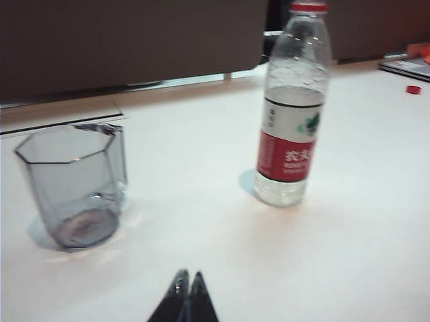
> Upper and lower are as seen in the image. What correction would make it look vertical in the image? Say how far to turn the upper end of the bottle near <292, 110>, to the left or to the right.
turn it 8° to the left
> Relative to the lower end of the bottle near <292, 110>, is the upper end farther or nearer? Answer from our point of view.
nearer
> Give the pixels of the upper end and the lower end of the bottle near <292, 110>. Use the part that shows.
<308, 0> and <278, 206>
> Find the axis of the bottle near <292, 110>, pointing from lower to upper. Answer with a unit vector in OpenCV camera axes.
(0.02, -0.88, -0.47)
